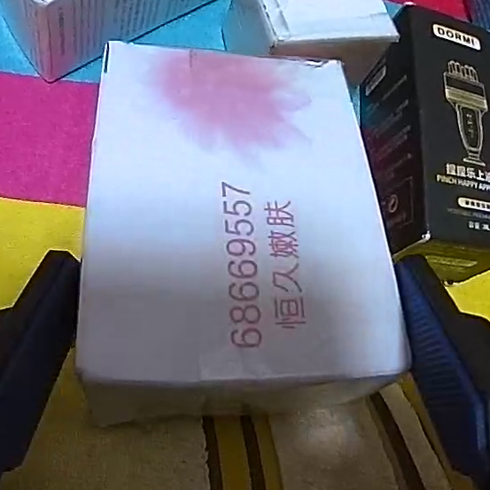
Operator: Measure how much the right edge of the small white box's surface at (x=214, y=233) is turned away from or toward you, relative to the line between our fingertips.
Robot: Away by 9°
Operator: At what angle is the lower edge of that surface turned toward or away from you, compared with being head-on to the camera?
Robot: Toward by 26°
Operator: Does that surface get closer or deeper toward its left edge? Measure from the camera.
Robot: Closer
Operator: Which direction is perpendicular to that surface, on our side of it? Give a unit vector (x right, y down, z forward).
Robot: [0.18, -0.41, -0.89]
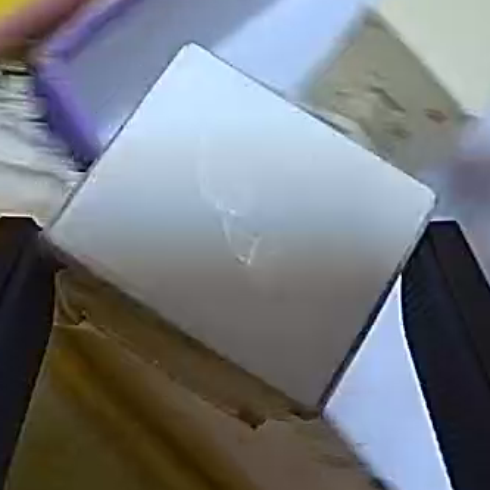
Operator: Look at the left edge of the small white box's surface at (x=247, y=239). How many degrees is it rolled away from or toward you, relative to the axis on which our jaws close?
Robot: Toward by 4°
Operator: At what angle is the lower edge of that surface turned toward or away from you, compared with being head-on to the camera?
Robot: Toward by 14°
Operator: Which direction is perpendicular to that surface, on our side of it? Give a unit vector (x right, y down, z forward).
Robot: [0.11, -0.24, -0.96]
